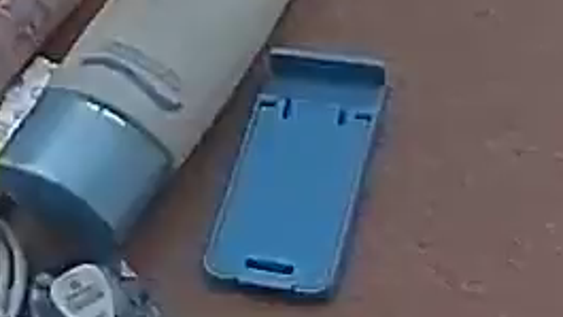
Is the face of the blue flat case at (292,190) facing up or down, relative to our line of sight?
up
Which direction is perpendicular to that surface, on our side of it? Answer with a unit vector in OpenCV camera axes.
(-0.09, -0.54, -0.84)
